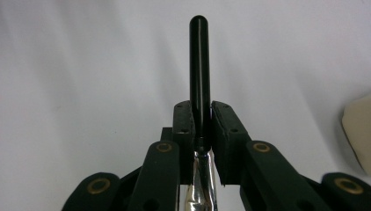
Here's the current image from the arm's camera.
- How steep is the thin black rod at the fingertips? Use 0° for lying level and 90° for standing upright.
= 6 degrees
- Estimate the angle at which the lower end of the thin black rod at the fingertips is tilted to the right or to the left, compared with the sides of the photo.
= To the right by 3 degrees
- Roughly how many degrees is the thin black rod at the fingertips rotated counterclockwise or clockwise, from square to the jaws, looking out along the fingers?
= Counterclockwise by 3 degrees
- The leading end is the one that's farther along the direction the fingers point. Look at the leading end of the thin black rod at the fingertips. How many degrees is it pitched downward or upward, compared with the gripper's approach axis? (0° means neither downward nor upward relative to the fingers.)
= Upward by 70 degrees
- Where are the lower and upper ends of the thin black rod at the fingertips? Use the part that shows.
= (202, 150) and (196, 16)
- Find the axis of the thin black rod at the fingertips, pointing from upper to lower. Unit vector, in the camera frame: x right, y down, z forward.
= [0.04, 1.00, -0.04]
